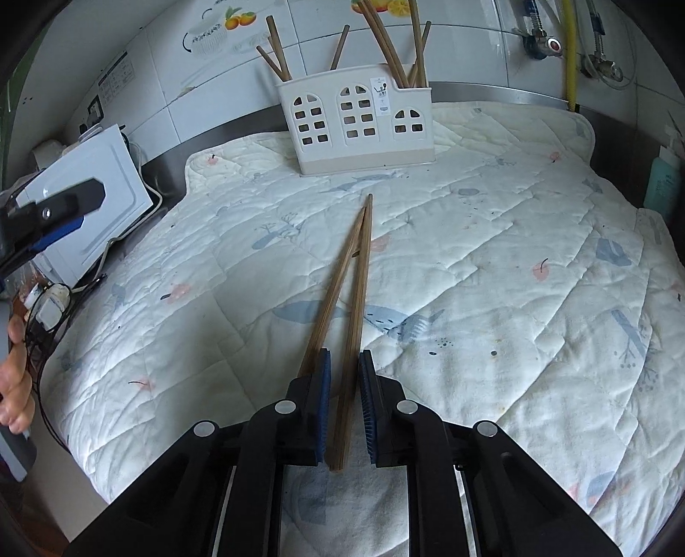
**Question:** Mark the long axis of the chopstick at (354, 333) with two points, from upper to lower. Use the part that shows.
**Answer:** (369, 194) and (335, 471)

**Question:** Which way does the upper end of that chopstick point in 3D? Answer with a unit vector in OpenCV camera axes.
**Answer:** [0.13, -0.67, 0.73]

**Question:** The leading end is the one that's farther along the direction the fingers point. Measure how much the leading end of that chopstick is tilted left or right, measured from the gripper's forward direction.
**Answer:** 9 degrees right.

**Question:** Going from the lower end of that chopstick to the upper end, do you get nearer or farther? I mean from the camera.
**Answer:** Farther.

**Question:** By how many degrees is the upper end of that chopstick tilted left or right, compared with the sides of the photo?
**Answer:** 7 degrees right.

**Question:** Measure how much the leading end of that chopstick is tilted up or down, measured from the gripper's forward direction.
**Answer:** 31 degrees up.

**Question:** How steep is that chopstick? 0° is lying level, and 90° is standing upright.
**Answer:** 0 degrees.

